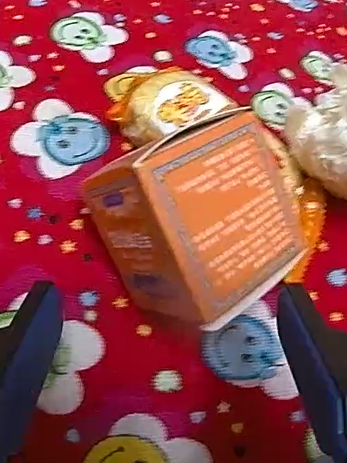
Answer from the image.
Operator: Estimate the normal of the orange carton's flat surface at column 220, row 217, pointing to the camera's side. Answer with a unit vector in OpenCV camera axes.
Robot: (0.48, -0.03, -0.88)
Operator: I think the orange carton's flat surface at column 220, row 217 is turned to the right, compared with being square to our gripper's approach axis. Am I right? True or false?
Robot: True
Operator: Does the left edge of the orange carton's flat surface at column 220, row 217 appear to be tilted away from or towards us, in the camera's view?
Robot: Towards us
